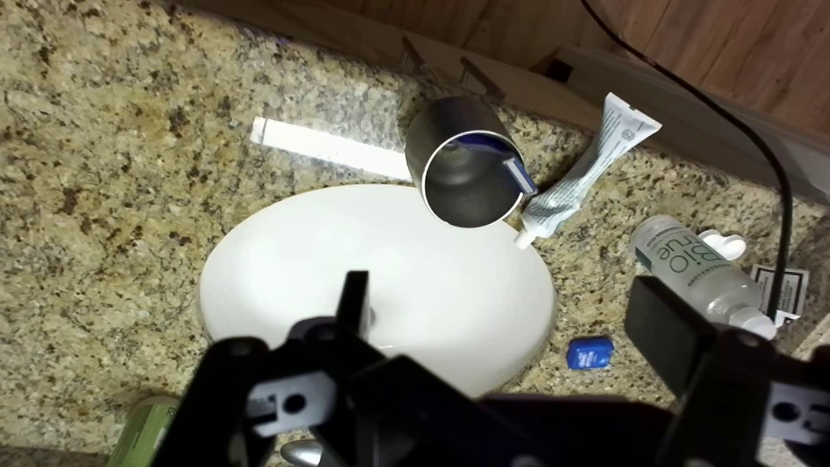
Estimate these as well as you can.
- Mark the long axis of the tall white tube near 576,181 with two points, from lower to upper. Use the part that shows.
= 518,246 and 641,110
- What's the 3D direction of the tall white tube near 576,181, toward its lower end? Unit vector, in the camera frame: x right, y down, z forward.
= [-0.51, 0.70, 0.50]
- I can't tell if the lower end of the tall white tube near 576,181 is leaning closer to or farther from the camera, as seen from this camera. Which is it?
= Farther.
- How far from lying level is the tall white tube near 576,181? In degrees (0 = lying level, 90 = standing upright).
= 9°.
